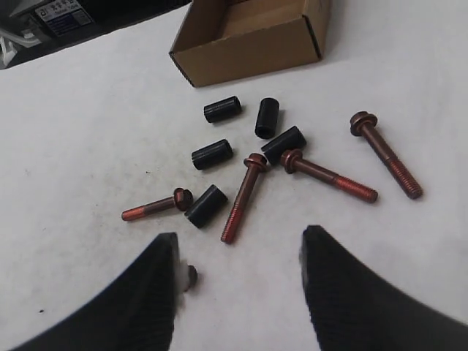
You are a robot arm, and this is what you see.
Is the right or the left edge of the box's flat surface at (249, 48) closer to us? right
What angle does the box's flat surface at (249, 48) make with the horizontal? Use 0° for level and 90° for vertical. 87 deg
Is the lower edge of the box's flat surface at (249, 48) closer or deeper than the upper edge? deeper
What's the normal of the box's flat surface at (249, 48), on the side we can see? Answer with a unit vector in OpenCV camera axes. [-0.20, 0.82, -0.54]
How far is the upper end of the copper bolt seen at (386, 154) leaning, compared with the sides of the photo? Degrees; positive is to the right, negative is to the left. -37
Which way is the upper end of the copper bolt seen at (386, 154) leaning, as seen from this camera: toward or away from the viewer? away
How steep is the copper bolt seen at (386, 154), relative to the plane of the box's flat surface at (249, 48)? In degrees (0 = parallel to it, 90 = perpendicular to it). 63 deg
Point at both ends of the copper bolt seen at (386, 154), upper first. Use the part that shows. (355, 114) and (418, 197)
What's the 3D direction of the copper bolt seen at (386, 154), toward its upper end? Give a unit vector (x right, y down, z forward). [-0.25, -0.74, 0.62]
